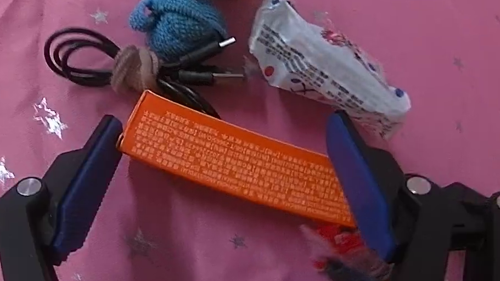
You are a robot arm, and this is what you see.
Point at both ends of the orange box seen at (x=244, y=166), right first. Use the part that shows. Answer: (x=362, y=204) and (x=128, y=117)
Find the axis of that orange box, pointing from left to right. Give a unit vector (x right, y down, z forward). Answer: (0.90, 0.36, 0.25)
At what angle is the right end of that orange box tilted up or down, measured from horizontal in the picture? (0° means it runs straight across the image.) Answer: down by 20°
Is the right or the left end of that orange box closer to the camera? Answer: the left end
